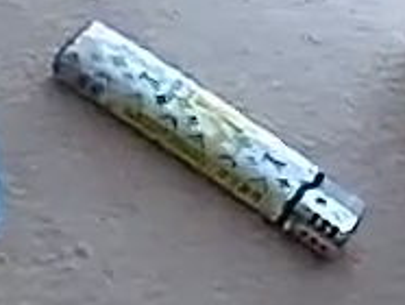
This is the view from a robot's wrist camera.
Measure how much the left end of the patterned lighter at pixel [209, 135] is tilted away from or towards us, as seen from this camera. 3 deg away from us
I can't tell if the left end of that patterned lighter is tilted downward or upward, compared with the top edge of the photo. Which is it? upward
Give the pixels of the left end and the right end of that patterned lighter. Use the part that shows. [66, 39] and [349, 236]
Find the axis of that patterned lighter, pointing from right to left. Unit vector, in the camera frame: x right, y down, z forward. [-0.82, -0.57, 0.06]
